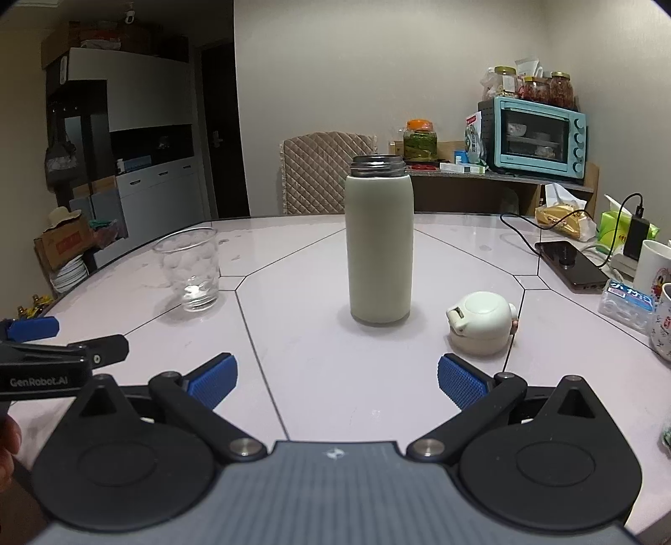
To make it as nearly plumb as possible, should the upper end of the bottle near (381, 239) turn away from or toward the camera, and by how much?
turn it toward the camera by 2 degrees
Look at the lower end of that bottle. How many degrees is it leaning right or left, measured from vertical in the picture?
right by 1 degree
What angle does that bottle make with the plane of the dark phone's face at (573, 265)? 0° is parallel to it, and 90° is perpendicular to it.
84 degrees
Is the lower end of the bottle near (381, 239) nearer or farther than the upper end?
farther
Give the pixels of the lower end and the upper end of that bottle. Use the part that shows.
(381, 323) and (378, 155)
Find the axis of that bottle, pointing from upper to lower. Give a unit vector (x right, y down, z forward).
[0.07, 0.92, 0.39]
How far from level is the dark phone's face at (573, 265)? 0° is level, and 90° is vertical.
6 degrees
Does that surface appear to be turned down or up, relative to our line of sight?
up
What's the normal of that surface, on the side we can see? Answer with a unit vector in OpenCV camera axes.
[-0.16, -0.89, -0.42]
